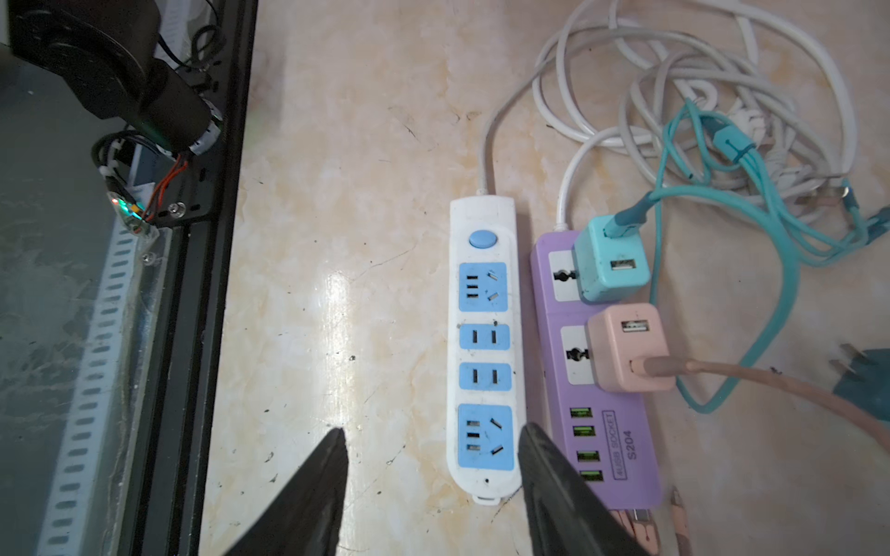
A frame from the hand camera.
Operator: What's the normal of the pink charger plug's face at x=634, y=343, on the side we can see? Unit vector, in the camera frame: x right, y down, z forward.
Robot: x=-0.18, y=-0.27, z=-0.94
